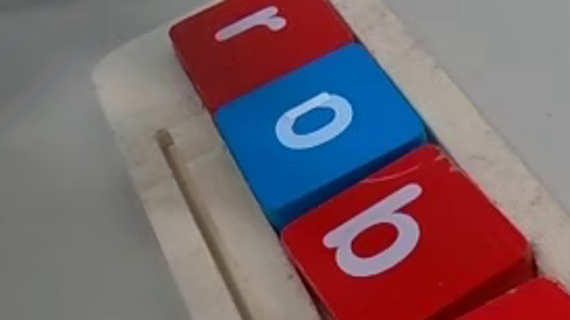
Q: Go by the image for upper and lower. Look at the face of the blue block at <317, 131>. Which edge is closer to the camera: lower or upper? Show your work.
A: Normal (right, down, forward): x=-0.35, y=-0.67, z=-0.65
Result: lower
